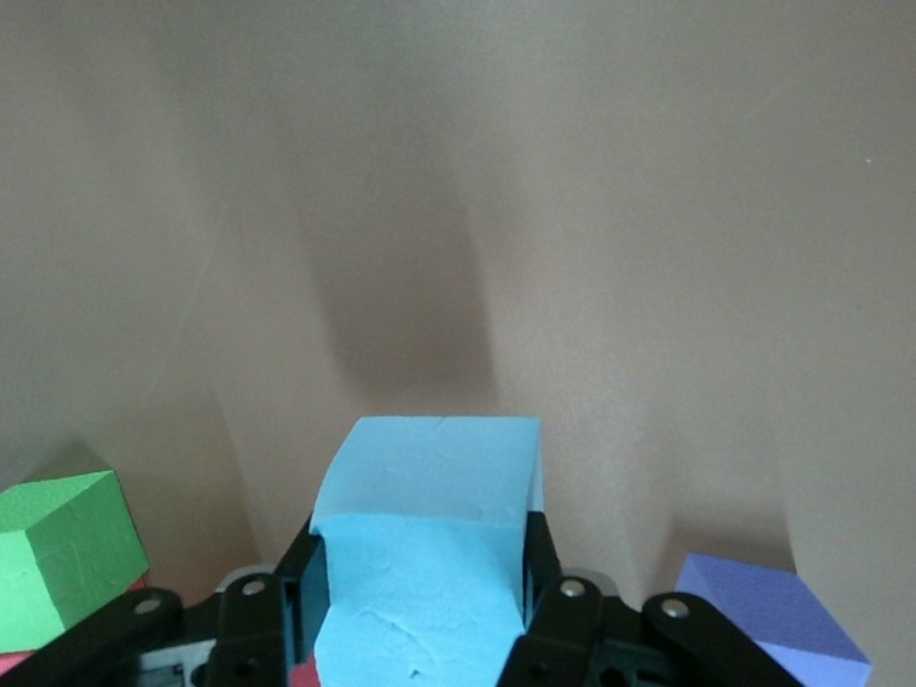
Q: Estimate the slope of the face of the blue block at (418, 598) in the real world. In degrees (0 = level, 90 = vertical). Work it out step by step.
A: Normal (right, down, forward): x=-0.16, y=0.23, z=-0.96
Up: x=-0.07, y=0.24, z=-0.97
Result: 5 degrees
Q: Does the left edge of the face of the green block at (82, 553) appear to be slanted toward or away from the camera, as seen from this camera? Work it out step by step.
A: Normal (right, down, forward): x=0.98, y=-0.17, z=-0.12
Result: toward
